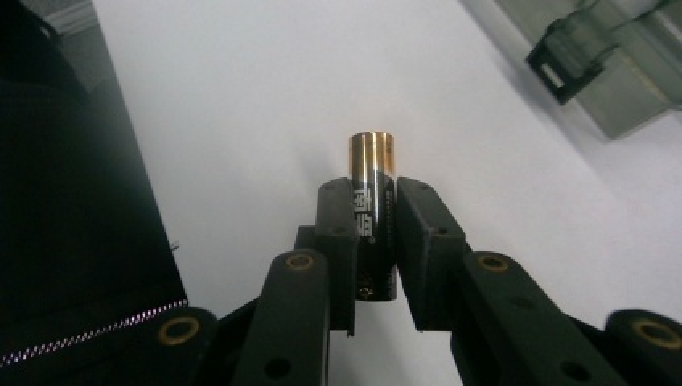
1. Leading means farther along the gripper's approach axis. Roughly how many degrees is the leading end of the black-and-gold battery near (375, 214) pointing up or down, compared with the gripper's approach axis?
up by 69 degrees
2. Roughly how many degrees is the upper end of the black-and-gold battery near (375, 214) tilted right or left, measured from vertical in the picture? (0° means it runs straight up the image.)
left by 3 degrees
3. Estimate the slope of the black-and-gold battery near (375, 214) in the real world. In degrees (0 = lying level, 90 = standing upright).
13 degrees
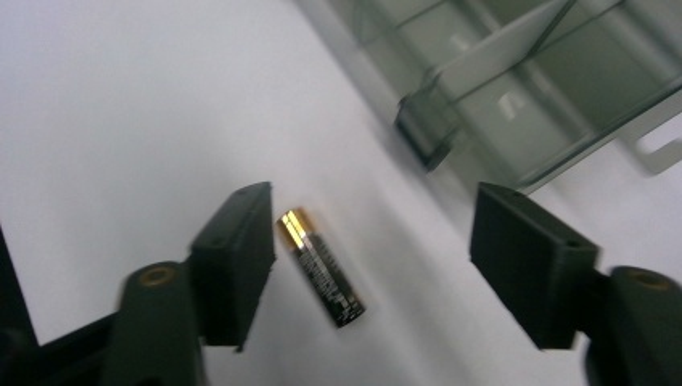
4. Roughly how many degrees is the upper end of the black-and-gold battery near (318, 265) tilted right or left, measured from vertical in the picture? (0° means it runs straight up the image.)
left by 33 degrees
